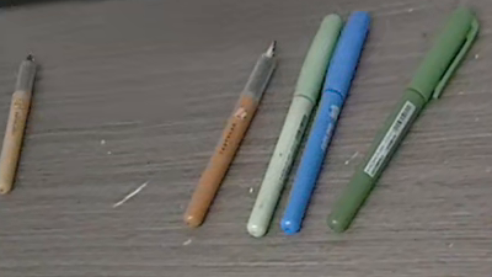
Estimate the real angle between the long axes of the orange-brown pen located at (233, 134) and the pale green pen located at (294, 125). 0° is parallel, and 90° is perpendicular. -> 4°
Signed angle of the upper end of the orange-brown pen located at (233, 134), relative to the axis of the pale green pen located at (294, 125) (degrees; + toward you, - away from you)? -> 1
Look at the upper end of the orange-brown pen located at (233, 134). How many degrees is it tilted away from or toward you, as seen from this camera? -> 28° away from me
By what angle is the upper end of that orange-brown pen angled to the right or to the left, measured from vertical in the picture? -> 26° to the right
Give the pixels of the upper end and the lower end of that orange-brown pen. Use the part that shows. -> (277, 43) and (189, 226)
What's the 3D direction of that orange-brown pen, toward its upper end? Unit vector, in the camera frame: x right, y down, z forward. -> x=0.40, y=-0.79, z=0.46
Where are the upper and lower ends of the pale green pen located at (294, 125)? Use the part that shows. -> (334, 13) and (255, 236)
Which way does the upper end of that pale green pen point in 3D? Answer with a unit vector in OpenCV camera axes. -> x=0.33, y=-0.81, z=0.48
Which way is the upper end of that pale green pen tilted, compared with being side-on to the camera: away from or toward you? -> away from me
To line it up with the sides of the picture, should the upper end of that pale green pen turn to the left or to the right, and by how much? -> turn it 19° to the left
